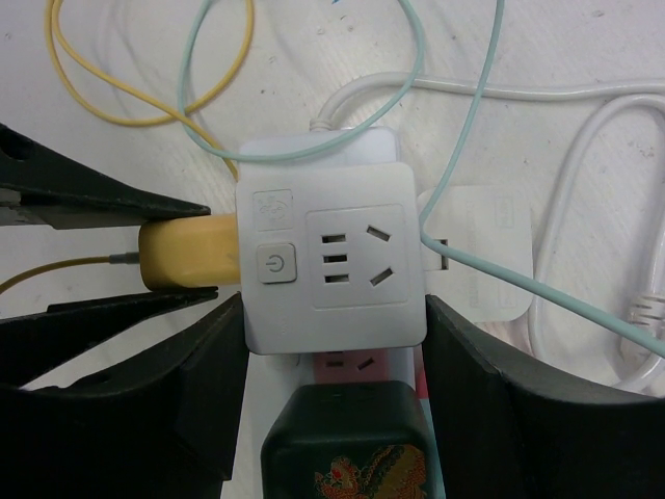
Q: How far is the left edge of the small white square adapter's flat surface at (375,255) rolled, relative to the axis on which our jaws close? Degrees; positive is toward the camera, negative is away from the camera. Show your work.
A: Normal (right, down, forward): [-0.13, -0.03, -0.99]
Line between the fingertips: [1.00, 0.00, -0.02]
Result: -6
